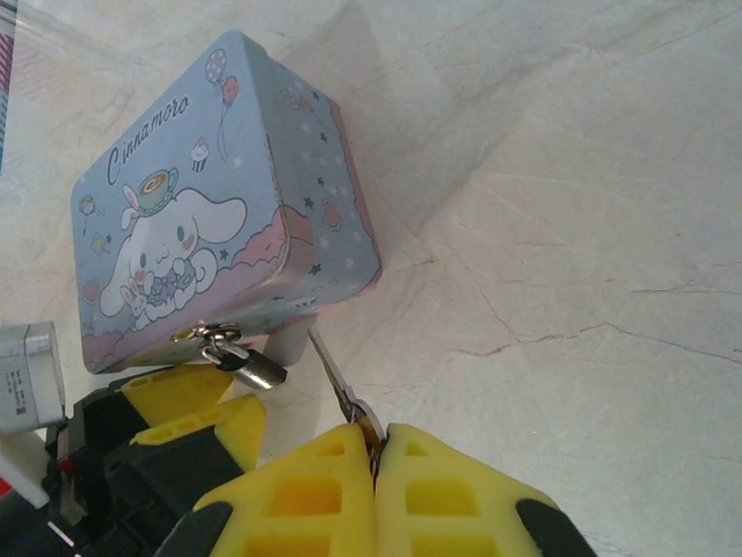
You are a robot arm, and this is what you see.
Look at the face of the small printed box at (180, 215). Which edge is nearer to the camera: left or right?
right
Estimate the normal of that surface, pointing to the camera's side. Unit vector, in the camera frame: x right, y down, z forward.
[-0.56, -0.06, -0.83]
